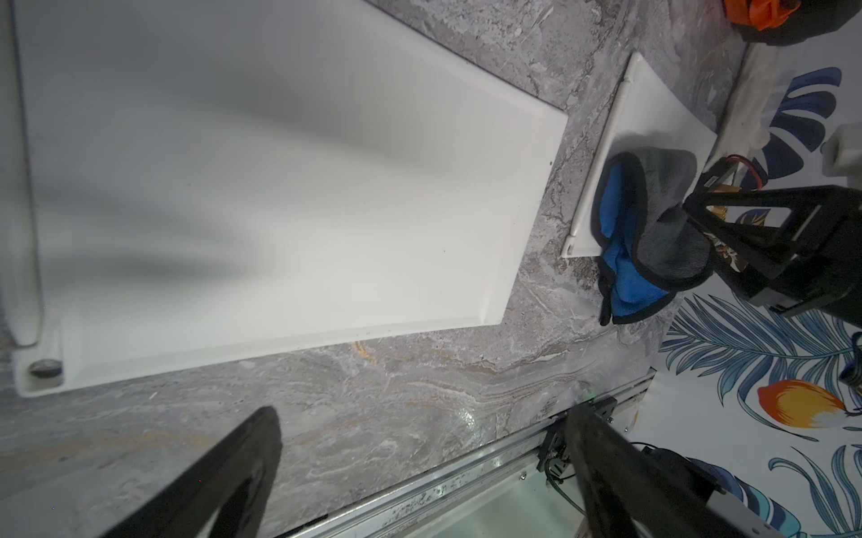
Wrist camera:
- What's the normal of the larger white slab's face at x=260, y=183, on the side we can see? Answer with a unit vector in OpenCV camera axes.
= (0.55, 0.39, -0.74)
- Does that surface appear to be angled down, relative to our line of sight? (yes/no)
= Yes
